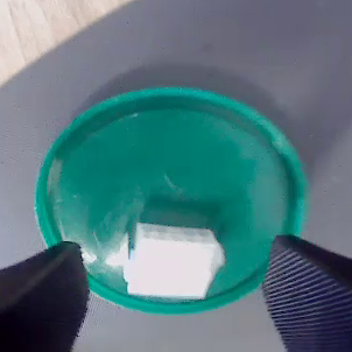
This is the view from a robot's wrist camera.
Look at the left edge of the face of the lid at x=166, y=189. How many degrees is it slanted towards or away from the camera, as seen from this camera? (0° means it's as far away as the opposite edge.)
towards by 3 degrees
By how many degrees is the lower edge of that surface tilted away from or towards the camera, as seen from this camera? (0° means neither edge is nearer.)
away by 23 degrees
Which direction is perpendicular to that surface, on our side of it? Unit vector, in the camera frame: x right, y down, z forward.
x=0.07, y=0.35, z=-0.93
